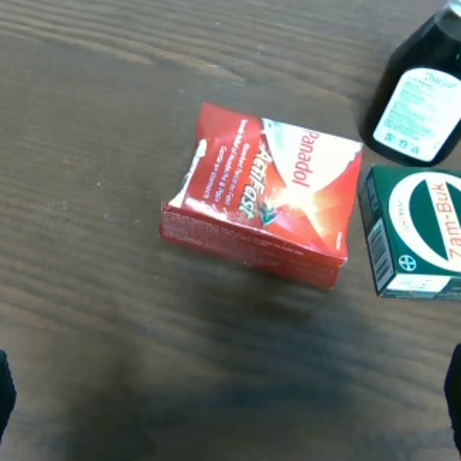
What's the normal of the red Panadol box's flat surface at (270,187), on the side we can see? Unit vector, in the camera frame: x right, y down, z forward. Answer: [0.12, -0.43, -0.90]
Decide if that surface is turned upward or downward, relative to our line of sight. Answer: upward
